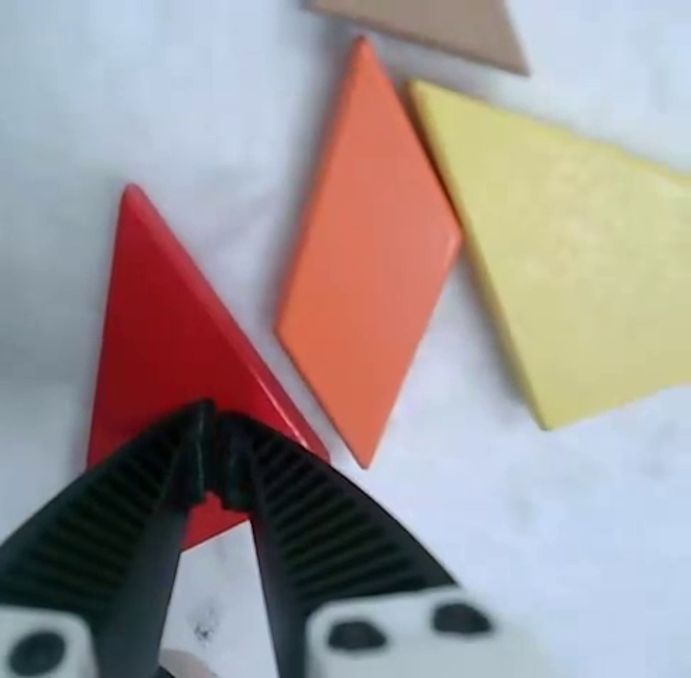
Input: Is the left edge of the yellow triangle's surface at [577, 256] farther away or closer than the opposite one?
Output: closer
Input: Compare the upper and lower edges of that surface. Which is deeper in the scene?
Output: the lower edge
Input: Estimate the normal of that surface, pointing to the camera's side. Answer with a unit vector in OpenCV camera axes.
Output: x=0.10, y=0.42, z=-0.90
